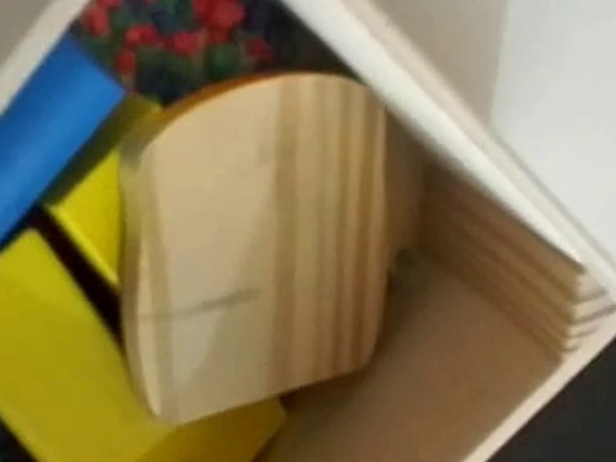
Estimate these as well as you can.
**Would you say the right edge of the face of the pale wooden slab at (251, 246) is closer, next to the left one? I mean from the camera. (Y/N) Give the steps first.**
Normal (right, down, forward): [0.55, 0.30, -0.78]
Result: N

